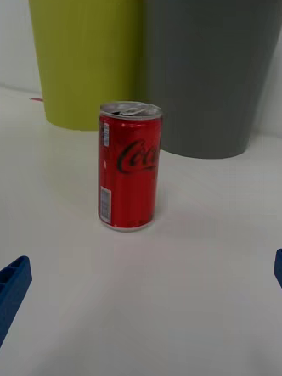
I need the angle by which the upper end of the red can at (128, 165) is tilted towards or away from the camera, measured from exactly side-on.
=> towards the camera by 25 deg
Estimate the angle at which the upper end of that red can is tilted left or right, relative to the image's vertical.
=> right by 5 deg
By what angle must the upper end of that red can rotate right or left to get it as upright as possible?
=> turn it left by 1 deg
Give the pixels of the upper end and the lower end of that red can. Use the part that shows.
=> (133, 101) and (123, 229)
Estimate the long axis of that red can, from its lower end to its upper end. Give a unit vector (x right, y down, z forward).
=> [0.09, -0.88, -0.46]
